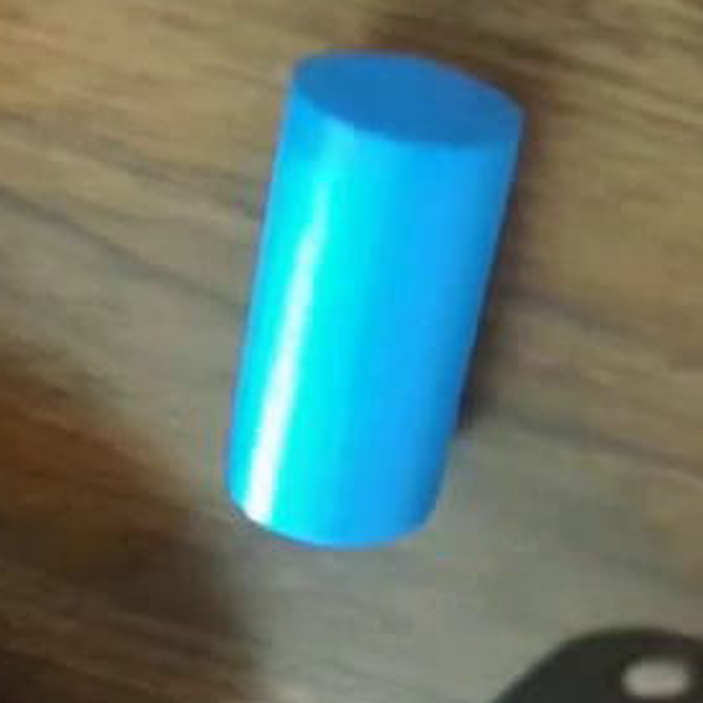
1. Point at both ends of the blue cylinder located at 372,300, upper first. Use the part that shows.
417,58 and 325,546
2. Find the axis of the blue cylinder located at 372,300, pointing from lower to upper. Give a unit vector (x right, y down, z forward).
(0.15, -0.87, -0.47)
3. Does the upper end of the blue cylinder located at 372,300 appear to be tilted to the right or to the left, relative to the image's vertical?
To the right
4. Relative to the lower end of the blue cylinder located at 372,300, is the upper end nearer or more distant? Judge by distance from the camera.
Nearer
